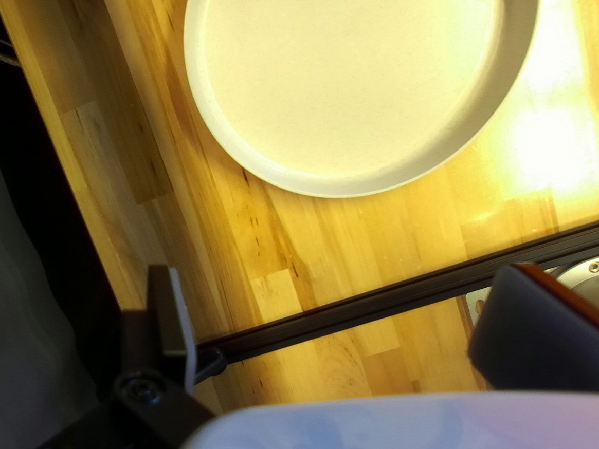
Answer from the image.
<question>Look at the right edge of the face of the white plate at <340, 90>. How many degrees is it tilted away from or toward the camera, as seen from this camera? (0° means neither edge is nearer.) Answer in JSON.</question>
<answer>{"direction": "away", "degrees": 14}</answer>
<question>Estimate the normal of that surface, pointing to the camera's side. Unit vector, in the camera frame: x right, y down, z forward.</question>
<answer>(0.19, 0.16, -0.97)</answer>
